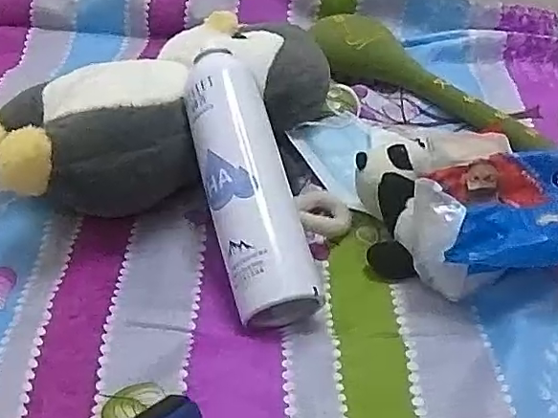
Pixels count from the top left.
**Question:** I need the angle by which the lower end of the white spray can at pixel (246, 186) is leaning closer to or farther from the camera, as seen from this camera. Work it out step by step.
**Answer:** Ends: lower (288, 323); upper (208, 48)
Axis, upper to lower (right, down, forward): [0.27, 0.86, -0.44]
Result: Closer to the camera by 30 degrees.

